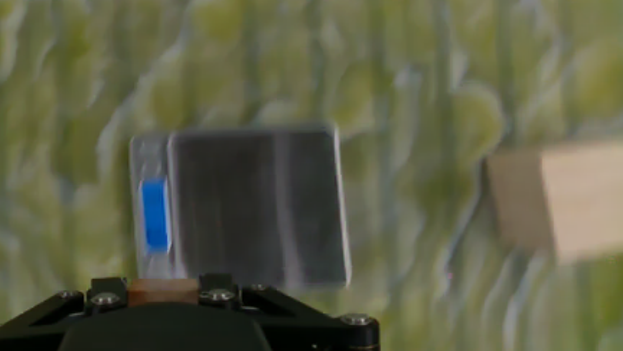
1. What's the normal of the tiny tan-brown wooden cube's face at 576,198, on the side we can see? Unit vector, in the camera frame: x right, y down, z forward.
[0.23, 0.05, -0.97]
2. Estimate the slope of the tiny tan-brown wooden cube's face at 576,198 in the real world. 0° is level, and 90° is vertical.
1 deg
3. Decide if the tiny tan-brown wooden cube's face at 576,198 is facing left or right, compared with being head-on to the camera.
right
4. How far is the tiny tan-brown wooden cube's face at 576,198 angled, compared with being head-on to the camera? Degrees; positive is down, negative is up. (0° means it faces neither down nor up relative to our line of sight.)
5
